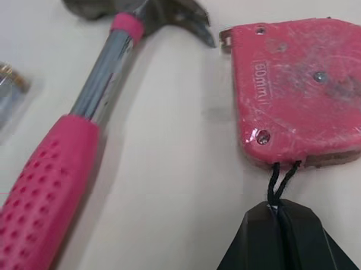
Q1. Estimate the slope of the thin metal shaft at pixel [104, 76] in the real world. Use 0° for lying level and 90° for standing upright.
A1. 1 degree

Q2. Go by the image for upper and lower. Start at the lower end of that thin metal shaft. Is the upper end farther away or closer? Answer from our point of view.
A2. farther away

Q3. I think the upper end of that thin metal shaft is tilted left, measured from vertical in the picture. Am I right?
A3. no

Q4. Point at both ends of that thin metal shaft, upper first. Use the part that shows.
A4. [126, 32] and [83, 119]

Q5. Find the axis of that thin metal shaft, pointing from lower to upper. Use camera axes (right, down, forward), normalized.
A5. x=0.30, y=-0.85, z=0.44

